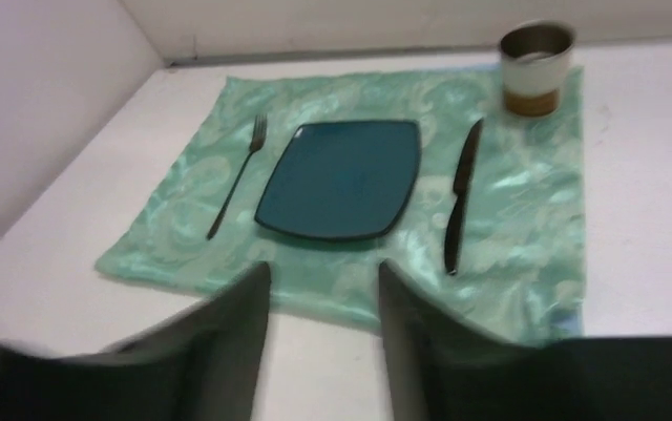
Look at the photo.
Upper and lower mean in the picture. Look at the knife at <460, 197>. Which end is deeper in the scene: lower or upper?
upper

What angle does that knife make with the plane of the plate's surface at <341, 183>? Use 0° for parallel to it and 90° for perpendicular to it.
1°

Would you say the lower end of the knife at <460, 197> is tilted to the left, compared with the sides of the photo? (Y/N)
Y

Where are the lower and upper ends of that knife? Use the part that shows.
<447, 273> and <474, 118>

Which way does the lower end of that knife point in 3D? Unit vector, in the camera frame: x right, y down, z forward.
x=-0.29, y=0.80, z=-0.53

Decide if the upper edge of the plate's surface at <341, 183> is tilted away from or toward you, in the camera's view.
away

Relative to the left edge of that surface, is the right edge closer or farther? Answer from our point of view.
closer

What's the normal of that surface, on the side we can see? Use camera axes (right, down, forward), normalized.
x=-0.31, y=-0.59, z=-0.74

